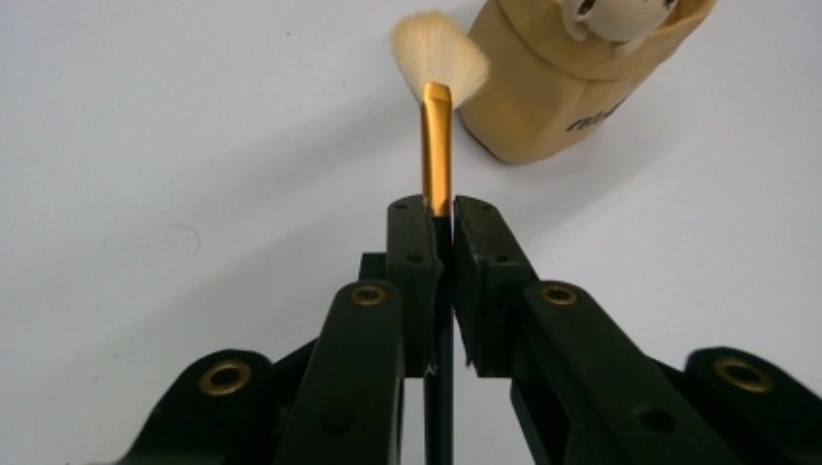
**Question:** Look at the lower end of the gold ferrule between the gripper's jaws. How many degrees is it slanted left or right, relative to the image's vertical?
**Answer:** 2 degrees right

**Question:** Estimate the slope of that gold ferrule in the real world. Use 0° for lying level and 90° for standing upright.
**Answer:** 15 degrees

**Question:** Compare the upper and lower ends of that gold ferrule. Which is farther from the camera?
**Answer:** the upper end

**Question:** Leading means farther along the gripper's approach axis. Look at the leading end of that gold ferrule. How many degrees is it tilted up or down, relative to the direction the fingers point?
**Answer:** 68 degrees up

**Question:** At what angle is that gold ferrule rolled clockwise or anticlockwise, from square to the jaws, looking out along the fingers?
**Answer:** 1 degree anticlockwise

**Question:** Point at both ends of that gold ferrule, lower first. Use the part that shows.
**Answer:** column 438, row 216 and column 435, row 82

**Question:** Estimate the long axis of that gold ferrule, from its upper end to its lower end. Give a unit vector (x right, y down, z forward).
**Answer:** (0.02, 1.00, -0.08)

